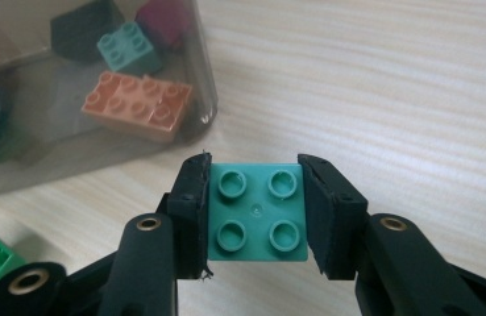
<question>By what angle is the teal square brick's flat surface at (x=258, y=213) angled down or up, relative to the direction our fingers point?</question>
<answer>35° up</answer>
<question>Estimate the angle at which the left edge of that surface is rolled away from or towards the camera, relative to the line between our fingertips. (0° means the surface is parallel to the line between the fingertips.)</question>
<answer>1° away</answer>
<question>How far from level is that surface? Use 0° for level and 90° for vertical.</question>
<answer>11°</answer>
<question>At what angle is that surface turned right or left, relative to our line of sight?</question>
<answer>5° right</answer>
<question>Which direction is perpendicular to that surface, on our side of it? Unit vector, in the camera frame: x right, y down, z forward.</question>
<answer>[0.03, -0.29, -0.96]</answer>
